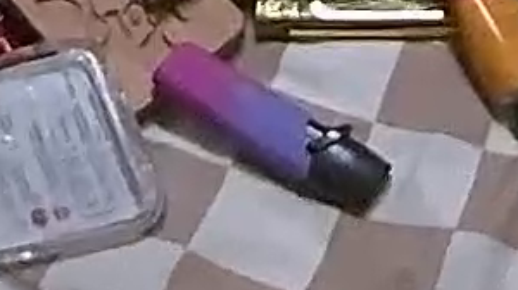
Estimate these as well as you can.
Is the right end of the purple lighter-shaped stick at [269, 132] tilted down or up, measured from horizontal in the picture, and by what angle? 27 degrees down.
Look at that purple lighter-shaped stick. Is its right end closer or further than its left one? Closer.
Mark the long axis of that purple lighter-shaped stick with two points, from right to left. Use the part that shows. [387, 188] and [153, 69]
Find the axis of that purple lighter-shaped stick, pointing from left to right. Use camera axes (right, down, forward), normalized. (0.86, 0.47, -0.18)
